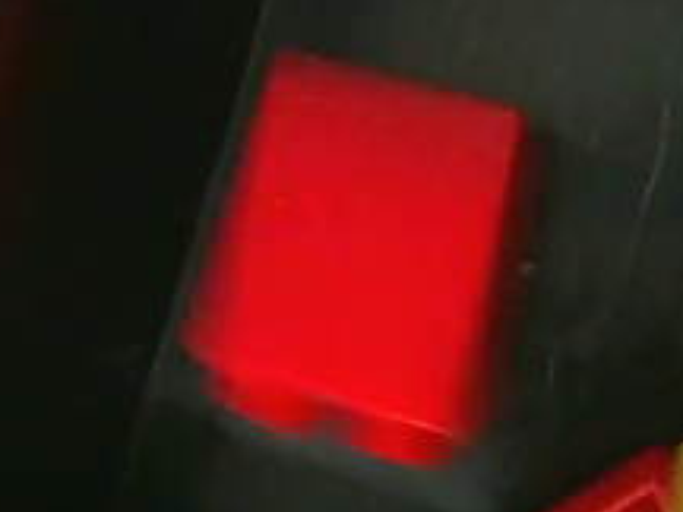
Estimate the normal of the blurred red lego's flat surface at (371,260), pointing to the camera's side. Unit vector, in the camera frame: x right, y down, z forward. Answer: x=-0.21, y=0.02, z=-0.98
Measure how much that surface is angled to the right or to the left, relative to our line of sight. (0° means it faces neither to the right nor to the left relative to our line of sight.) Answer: 11 deg to the left
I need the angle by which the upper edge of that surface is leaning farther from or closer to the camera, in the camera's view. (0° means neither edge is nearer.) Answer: 1 deg closer to the camera
